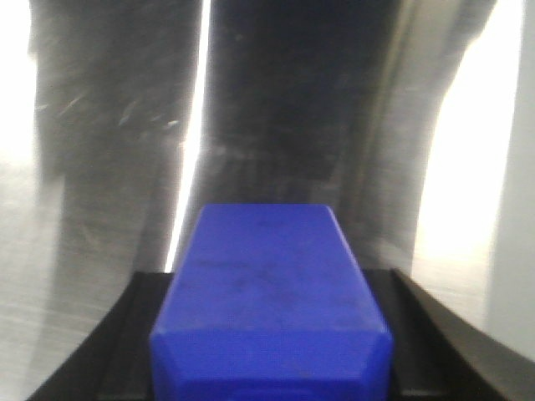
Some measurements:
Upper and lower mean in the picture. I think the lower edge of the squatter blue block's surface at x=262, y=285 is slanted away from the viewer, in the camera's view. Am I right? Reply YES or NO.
NO
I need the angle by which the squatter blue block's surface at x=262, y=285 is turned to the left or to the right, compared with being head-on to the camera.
to the left by 3 degrees
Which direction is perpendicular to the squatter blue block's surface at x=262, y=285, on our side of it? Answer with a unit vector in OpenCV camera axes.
x=-0.02, y=-0.92, z=-0.39
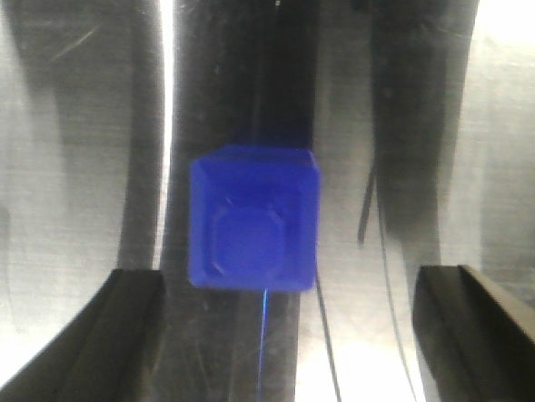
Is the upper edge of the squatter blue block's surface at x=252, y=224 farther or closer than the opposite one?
closer
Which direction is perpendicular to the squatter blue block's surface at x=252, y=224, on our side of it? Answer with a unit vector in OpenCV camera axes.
x=-0.03, y=0.24, z=-0.97
